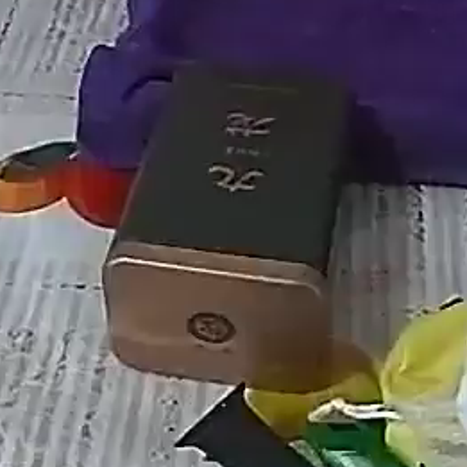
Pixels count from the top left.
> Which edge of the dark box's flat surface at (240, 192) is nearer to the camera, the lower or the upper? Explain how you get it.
Normal (right, down, forward): x=-0.01, y=-0.70, z=-0.71
Result: lower
